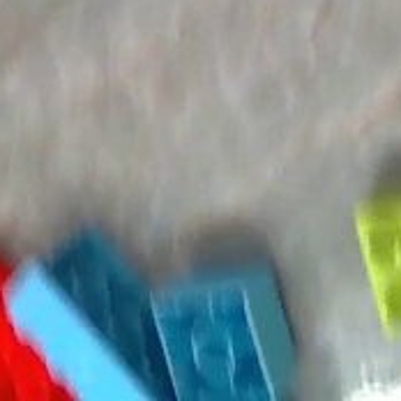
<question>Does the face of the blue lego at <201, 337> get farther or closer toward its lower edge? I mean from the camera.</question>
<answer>Farther.</answer>
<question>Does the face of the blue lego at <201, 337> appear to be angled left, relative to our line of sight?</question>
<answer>Yes.</answer>
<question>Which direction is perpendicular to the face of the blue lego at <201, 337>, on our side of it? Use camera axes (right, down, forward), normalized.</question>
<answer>[-0.36, 0.28, -0.89]</answer>
